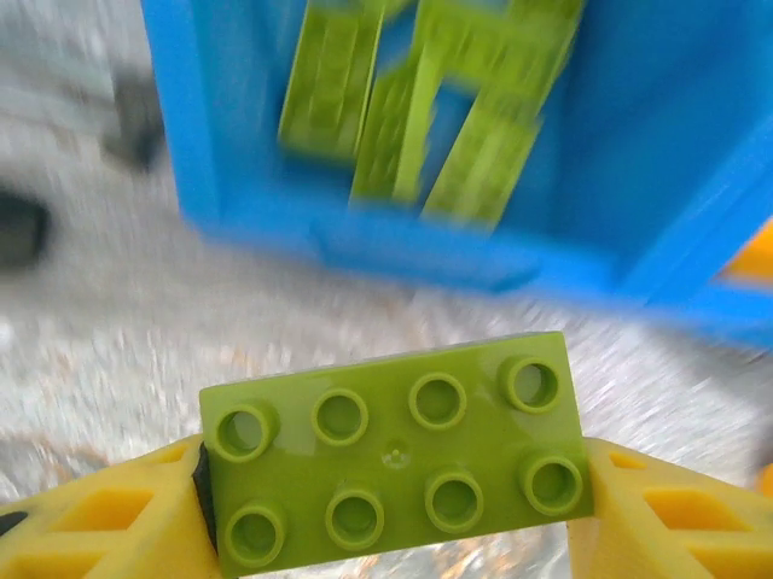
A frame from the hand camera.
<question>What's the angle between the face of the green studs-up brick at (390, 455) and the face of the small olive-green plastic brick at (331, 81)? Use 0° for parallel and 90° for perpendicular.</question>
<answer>11°</answer>
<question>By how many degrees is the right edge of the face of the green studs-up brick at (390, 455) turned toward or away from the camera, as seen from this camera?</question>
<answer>away by 1°</answer>
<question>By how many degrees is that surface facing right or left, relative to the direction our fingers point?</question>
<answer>right by 2°</answer>
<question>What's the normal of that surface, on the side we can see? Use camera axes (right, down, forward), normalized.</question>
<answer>(0.00, -0.15, -0.99)</answer>
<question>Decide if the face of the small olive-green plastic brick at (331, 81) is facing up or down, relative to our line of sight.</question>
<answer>up</answer>
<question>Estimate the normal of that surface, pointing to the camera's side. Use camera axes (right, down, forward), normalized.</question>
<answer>(0.20, -0.13, -0.97)</answer>
